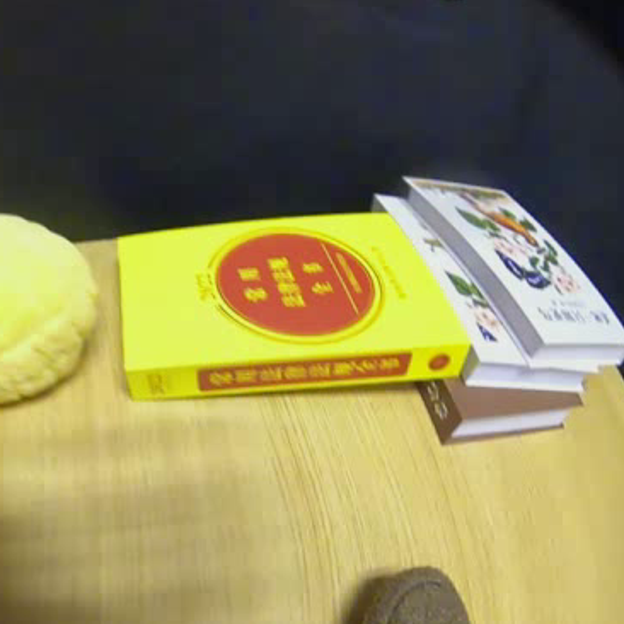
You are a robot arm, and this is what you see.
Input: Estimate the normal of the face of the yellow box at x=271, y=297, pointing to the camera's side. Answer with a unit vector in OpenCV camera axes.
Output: [0.07, -0.71, -0.70]
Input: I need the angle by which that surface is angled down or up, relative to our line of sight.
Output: Up by 47°
